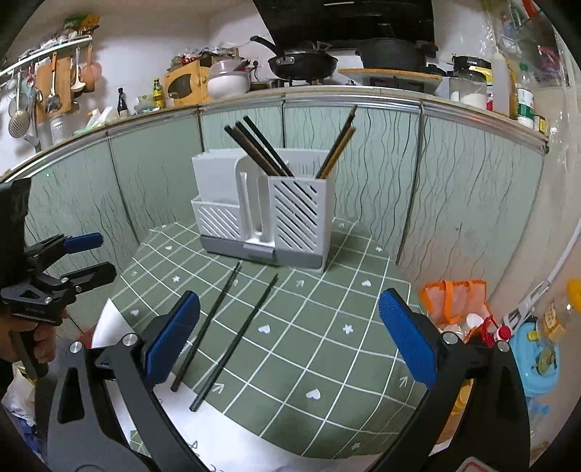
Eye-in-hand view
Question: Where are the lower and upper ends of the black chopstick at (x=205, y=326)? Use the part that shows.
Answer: (x=172, y=391) and (x=240, y=262)

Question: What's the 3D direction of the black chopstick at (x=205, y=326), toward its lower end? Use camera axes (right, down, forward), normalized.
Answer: [-0.20, 0.55, -0.81]

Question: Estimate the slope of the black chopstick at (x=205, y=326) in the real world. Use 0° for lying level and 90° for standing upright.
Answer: 0°

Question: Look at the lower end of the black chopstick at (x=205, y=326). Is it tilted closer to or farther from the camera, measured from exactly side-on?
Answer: closer to the camera

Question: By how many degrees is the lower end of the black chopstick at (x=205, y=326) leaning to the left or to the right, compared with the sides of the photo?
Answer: to the left by 28°

